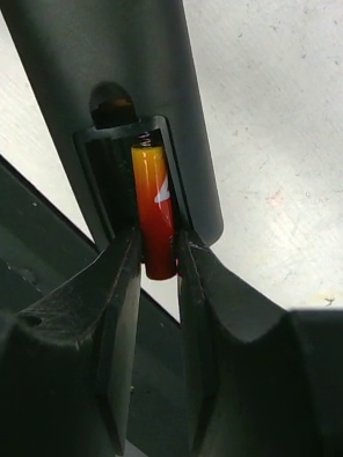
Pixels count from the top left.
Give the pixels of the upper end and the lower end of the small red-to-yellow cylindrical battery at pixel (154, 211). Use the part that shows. (147, 144) and (162, 280)
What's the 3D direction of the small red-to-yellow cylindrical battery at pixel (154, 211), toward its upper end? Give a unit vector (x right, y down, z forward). x=-0.08, y=-0.86, z=-0.50
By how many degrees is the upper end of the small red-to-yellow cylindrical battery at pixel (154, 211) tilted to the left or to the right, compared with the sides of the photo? 6° left
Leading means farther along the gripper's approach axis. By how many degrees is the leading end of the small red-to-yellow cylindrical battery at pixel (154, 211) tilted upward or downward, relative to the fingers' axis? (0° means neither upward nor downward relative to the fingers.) 64° up
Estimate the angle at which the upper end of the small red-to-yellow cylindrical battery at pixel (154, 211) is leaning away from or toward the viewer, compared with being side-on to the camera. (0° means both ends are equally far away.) 28° toward
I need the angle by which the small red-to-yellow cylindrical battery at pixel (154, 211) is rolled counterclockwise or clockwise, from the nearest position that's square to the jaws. 6° CCW
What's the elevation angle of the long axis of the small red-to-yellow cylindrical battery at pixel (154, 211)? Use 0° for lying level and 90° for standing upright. 2°
